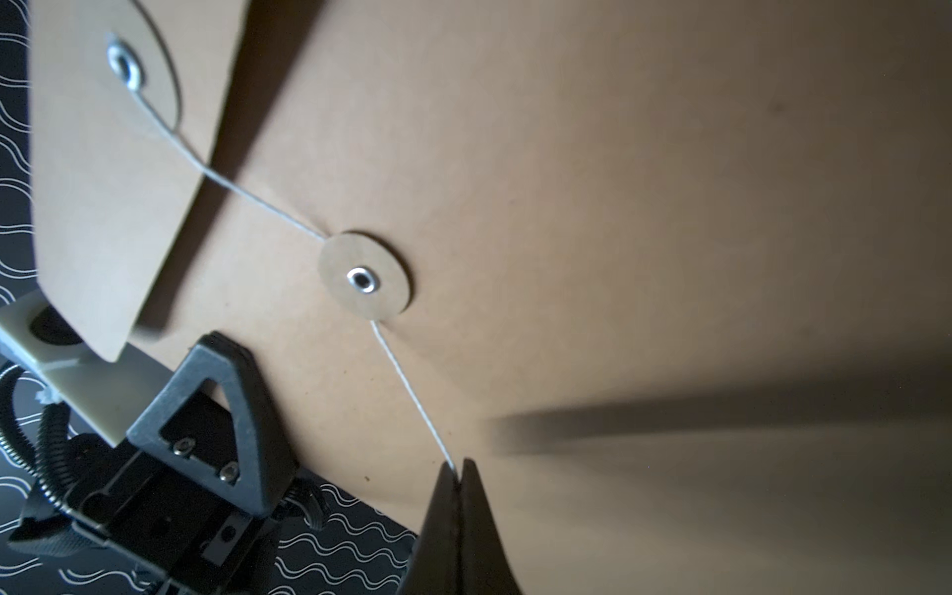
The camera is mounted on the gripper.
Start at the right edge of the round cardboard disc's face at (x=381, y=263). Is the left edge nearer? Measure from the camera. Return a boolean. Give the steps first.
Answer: Normal (right, down, forward): (-0.21, 0.59, -0.78)
Result: False
